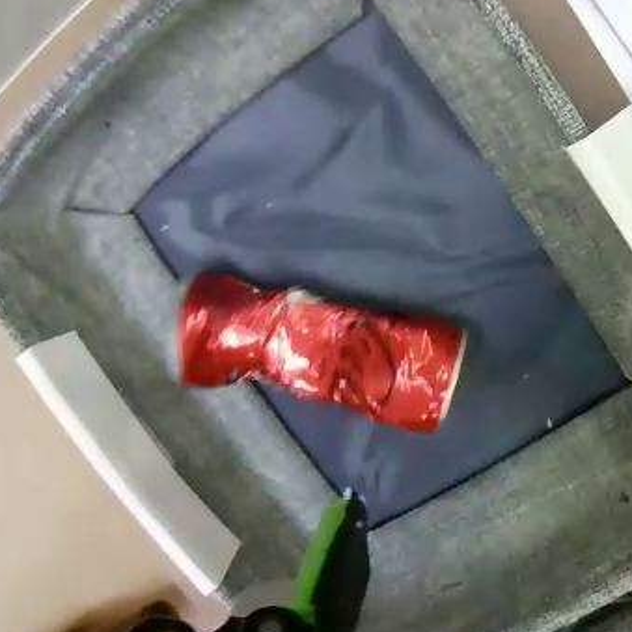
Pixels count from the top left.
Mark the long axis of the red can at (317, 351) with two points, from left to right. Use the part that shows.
(177, 318) and (457, 382)
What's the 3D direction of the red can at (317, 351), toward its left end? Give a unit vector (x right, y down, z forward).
(-0.96, -0.22, 0.18)
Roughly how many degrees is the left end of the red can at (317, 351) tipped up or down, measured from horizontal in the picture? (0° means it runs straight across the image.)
13 deg up
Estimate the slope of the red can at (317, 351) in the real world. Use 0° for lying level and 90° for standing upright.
2 deg
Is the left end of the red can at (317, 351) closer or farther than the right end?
Farther
